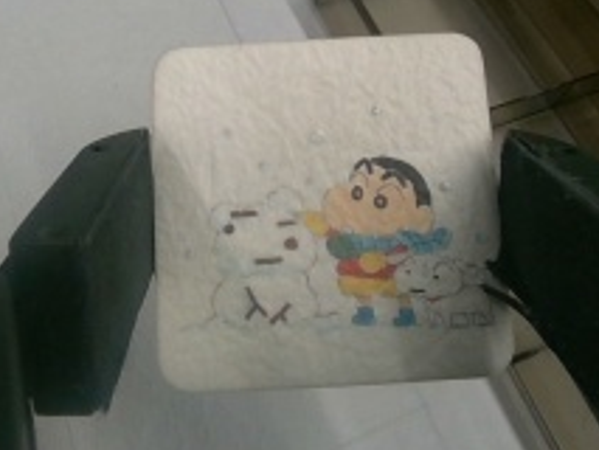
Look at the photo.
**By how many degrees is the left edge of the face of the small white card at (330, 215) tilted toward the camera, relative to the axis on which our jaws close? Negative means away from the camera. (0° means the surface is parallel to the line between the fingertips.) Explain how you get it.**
Normal (right, down, forward): [0.02, -0.01, -1.00]
Line between the fingertips: [1.00, 0.00, 0.05]
Result: -2

